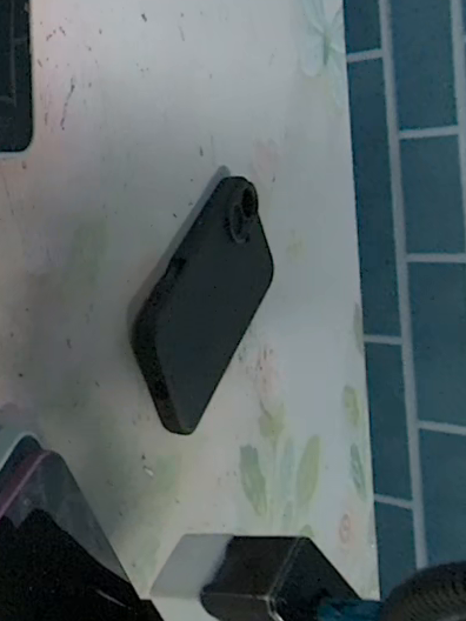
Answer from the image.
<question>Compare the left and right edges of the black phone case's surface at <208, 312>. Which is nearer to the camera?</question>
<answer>Left.</answer>
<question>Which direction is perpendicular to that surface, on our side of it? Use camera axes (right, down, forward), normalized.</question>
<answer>x=0.93, y=0.03, z=-0.37</answer>
